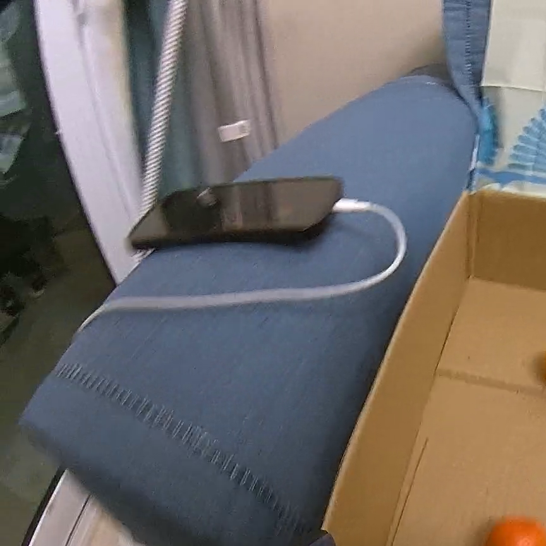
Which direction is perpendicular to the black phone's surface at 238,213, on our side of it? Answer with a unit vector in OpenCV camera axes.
x=-0.21, y=-0.79, z=-0.57
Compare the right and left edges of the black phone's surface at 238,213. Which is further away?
the left edge
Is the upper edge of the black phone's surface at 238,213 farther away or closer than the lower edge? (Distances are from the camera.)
farther away
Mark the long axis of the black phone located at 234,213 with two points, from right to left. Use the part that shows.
343,207 and 128,228
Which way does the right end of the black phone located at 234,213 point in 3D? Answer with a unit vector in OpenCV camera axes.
x=0.94, y=-0.01, z=-0.33
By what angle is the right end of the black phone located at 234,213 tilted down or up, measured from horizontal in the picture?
6° up
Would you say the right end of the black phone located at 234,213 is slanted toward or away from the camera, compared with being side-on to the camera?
toward the camera
